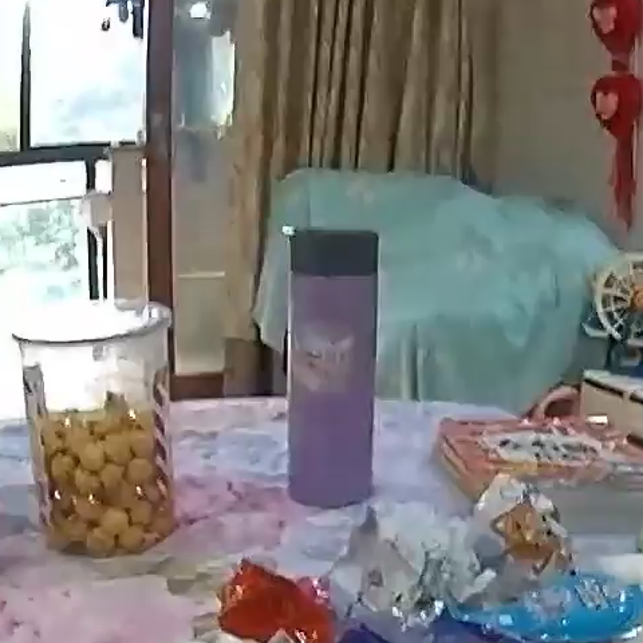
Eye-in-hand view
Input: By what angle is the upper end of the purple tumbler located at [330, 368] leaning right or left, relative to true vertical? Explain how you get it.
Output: Ends: upper [332, 230]; lower [328, 507]
Axis, lower to upper (right, down, forward): [0.01, -1.00, -0.07]
Up: [0.00, -0.99, -0.15]
Result: 1 degree right.
